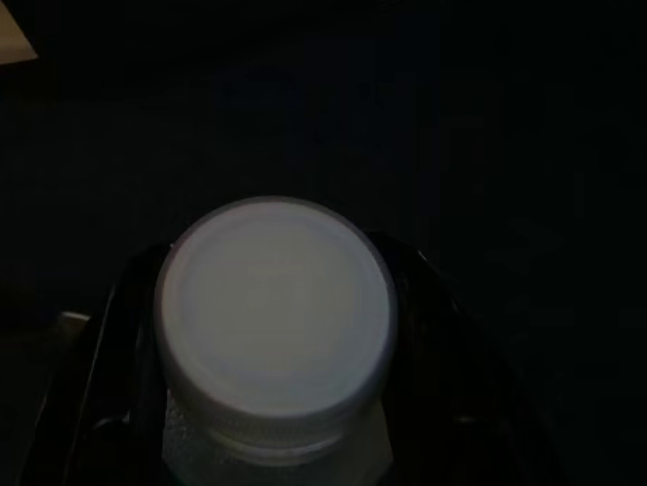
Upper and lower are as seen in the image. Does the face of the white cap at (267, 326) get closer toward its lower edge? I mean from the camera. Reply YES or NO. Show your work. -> Normal (right, down, forward): (0.17, -0.48, -0.86)
Result: YES
